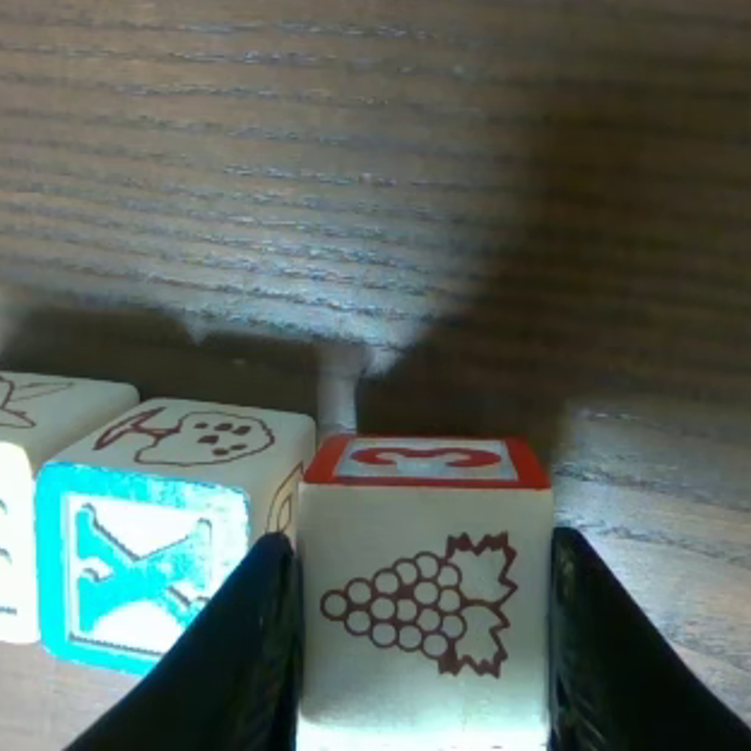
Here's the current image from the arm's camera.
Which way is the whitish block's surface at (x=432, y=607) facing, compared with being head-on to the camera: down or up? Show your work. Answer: Normal (right, down, forward): (-0.10, 0.08, -0.99)
Result: Down
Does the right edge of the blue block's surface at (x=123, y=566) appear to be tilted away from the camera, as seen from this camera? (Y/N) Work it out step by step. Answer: Normal (right, down, forward): (-0.19, 0.24, -0.95)
Result: N
